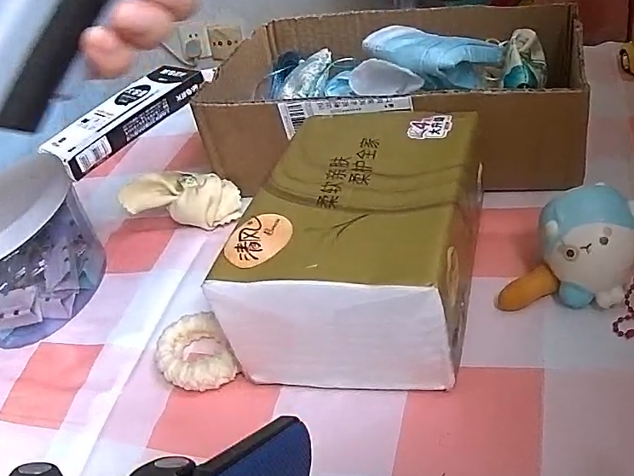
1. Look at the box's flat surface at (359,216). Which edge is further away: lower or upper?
The upper edge
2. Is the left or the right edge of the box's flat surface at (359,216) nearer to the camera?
The right edge
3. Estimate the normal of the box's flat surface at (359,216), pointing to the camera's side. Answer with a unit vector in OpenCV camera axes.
[-0.22, -0.77, -0.60]
